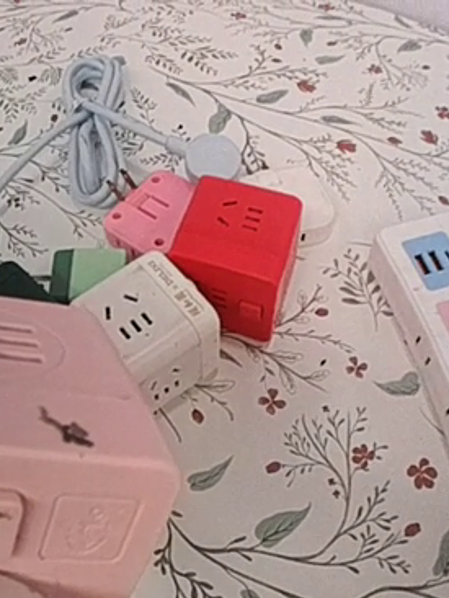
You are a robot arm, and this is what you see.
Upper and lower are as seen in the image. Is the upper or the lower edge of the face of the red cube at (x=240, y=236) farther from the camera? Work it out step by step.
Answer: Normal (right, down, forward): x=0.02, y=-0.55, z=-0.84
Result: upper
